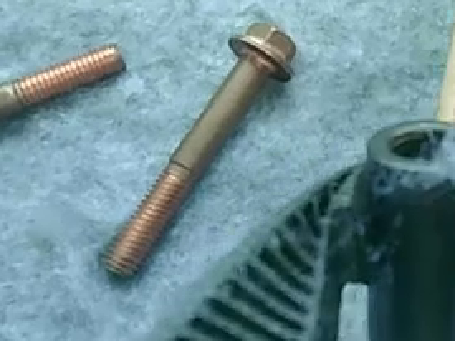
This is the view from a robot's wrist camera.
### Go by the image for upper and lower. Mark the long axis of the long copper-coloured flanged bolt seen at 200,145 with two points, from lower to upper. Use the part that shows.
113,274 and 278,29

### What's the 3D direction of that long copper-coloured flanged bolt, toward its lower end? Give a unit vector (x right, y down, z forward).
(-0.51, 0.85, -0.14)

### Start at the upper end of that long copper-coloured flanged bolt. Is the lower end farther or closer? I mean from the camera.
Closer

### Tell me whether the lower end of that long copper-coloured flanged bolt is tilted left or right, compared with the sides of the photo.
Left

